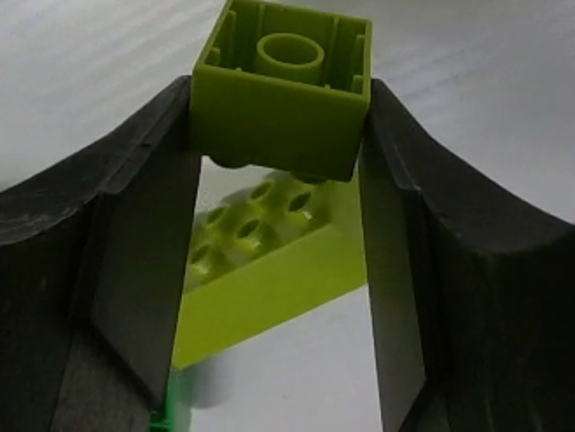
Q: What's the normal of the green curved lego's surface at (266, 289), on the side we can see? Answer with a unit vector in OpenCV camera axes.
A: [-0.17, 0.57, -0.80]
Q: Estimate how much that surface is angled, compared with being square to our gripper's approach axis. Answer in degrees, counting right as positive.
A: -10
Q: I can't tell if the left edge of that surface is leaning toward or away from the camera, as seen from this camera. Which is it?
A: away
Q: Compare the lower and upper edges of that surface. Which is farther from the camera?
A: lower
